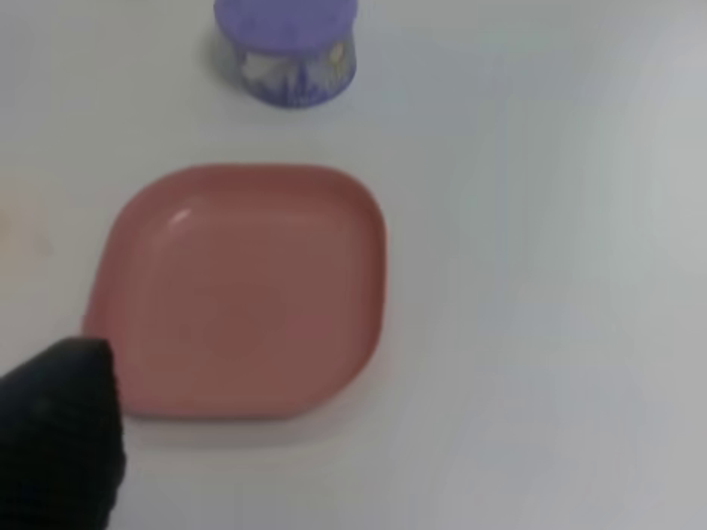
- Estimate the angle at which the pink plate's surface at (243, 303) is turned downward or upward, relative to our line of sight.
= 31 degrees up
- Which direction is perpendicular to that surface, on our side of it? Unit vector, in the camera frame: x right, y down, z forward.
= x=-0.05, y=-0.54, z=-0.84
